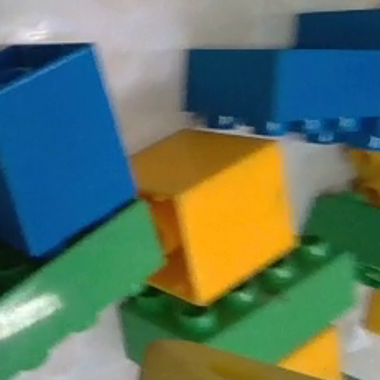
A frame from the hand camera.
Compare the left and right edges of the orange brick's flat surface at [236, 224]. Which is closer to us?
The left edge
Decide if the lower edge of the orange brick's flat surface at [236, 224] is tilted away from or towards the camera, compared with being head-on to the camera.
Away
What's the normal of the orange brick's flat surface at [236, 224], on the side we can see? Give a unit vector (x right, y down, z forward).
x=0.73, y=0.16, z=-0.67
